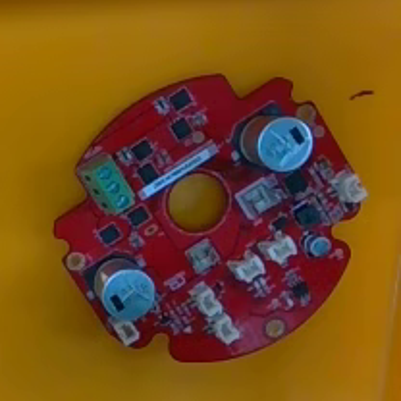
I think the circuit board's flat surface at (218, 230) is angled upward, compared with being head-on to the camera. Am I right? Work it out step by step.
Normal (right, down, forward): (0.30, 0.17, -0.94)
Result: no
